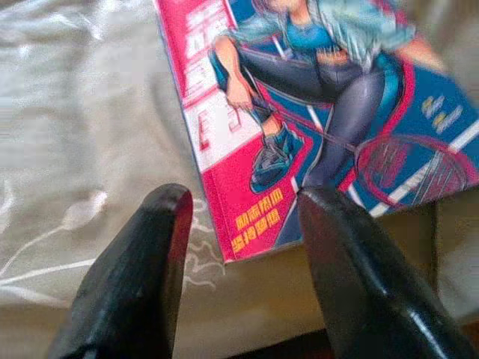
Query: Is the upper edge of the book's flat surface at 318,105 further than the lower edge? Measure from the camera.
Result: yes
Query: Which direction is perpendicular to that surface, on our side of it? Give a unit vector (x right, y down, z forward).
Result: x=-0.21, y=-0.35, z=-0.91
